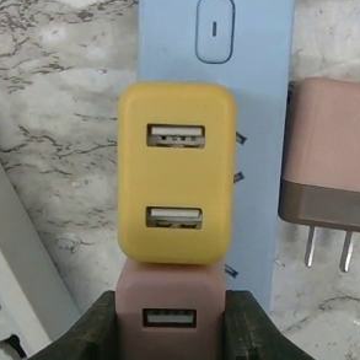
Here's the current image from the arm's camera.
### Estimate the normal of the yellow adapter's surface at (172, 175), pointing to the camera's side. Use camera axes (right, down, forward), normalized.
[-0.05, 0.14, -0.99]

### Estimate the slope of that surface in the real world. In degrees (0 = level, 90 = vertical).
1 degree

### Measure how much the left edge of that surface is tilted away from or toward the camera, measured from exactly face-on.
4 degrees away

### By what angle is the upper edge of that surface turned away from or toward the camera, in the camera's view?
8 degrees toward

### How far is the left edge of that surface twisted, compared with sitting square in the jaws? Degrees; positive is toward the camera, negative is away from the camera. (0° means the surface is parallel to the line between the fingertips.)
-2

